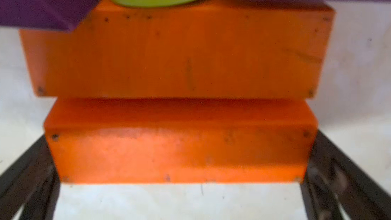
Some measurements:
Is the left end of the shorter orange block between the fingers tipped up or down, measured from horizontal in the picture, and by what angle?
Down by 1 degree

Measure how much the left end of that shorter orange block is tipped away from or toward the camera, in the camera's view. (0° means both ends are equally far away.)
Toward the camera by 1 degree

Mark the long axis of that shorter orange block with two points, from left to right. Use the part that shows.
x=39, y=145 and x=322, y=143

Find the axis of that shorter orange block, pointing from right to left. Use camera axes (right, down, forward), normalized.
x=-1.00, y=0.03, z=-0.08

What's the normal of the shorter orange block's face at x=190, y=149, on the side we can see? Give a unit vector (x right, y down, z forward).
x=0.08, y=0.70, z=-0.71

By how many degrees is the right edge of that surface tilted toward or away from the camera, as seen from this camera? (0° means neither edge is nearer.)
Away from the camera by 5 degrees

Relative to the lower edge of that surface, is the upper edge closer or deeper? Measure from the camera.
Closer

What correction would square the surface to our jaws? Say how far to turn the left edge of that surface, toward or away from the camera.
Turn it away from the camera by 1 degree

